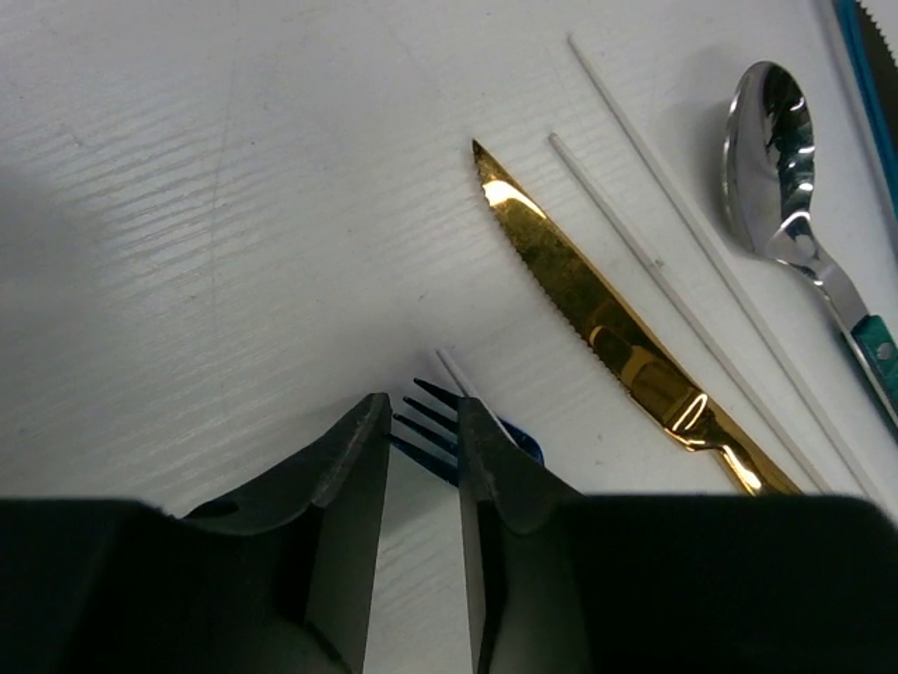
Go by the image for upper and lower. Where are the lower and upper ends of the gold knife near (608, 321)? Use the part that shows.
(774, 508) and (459, 156)
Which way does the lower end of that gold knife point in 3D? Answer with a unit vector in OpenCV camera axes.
x=0.69, y=0.68, z=0.24
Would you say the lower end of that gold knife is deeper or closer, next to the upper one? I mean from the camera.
deeper
